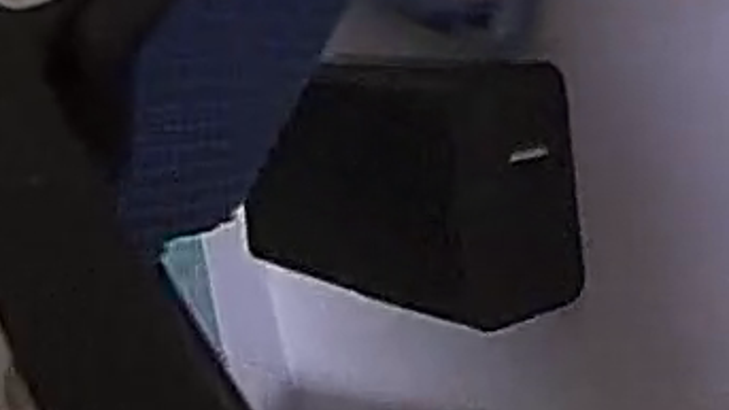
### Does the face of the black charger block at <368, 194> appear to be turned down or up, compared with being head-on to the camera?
Down

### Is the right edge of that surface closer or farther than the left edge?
Closer

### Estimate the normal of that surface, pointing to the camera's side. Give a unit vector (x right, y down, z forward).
x=-0.70, y=0.14, z=-0.70

